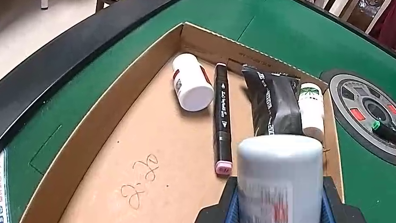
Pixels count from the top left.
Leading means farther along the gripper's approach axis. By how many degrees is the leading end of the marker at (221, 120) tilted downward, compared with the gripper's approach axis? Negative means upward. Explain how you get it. Ends: upper (221, 63); lower (223, 177)
Axis, lower to upper (right, down, forward): [0.05, -0.73, 0.68]
Fingers: [0.28, -0.25, 0.93]
Result: -33
